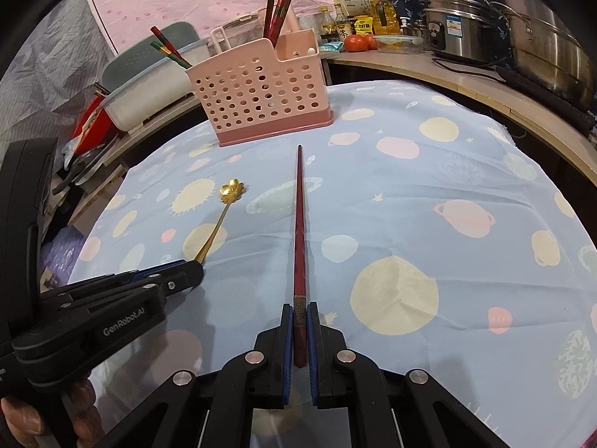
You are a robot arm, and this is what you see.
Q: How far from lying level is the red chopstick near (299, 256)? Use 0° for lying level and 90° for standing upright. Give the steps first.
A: Ends: lower (299, 367); upper (300, 145)
Axis, upper to lower (right, down, forward): (-0.01, 0.66, -0.76)
Up: (-0.24, -0.68, -0.69)
Result: 5°
